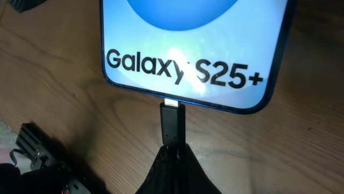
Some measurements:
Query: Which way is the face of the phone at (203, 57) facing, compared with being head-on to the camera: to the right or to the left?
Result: to the left
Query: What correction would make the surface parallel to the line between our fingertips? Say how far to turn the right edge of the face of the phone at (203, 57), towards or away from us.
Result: turn it away from us by 22 degrees
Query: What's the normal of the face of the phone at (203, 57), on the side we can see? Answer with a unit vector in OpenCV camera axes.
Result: [-0.37, 0.26, -0.89]
